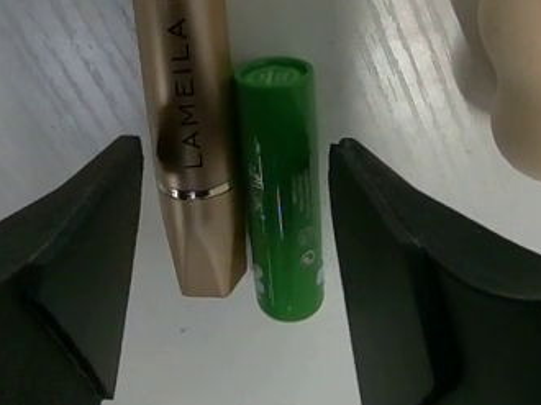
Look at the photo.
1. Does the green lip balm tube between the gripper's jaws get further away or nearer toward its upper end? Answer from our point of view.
nearer
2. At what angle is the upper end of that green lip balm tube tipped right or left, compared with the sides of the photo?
6° left
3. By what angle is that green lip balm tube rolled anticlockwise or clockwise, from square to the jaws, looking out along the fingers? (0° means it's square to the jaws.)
7° anticlockwise
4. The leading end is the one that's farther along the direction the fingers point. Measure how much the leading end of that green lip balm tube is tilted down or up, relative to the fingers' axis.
60° up
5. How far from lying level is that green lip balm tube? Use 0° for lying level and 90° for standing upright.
1°
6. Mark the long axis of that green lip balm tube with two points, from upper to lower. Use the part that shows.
(x=269, y=57) and (x=297, y=320)
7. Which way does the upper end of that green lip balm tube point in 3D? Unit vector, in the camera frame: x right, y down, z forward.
[-0.10, -0.85, -0.52]
